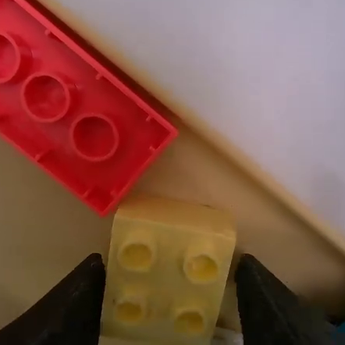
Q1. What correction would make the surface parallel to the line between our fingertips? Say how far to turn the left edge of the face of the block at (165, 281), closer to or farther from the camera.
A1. Turn it closer to the camera by 1 deg

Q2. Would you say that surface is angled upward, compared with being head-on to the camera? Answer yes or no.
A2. No

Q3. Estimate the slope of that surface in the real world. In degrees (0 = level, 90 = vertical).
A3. 2 deg

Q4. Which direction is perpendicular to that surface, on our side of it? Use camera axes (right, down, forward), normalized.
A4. [-0.01, 0.21, -0.98]

